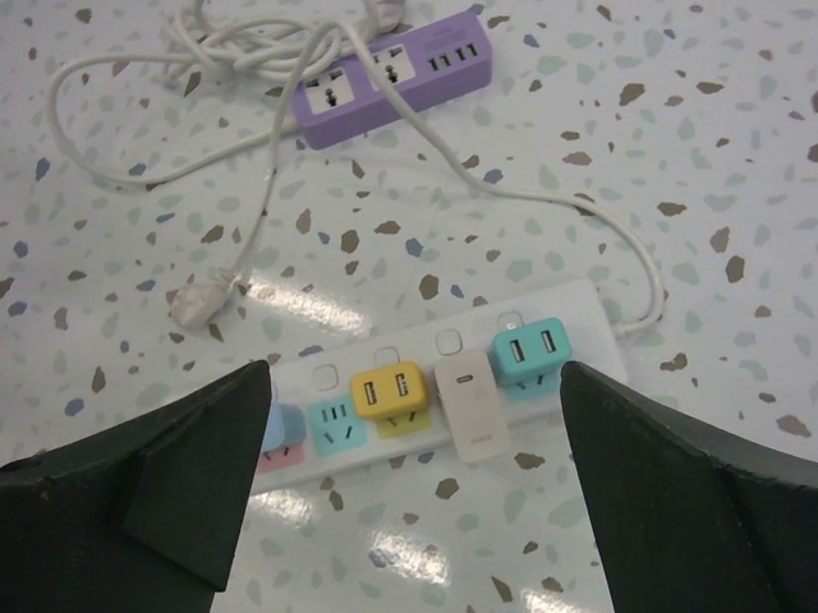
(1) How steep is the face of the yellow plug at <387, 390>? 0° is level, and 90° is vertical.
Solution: 1 degree
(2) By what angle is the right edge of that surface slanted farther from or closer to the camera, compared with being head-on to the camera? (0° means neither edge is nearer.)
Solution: Closer to the camera by 9 degrees
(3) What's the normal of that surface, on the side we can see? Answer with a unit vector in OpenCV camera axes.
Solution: (-0.11, -0.24, -0.97)
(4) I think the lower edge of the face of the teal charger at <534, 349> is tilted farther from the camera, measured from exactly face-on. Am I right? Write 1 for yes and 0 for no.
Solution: 0
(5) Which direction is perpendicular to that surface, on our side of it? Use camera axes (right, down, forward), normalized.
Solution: (-0.10, -0.27, -0.96)
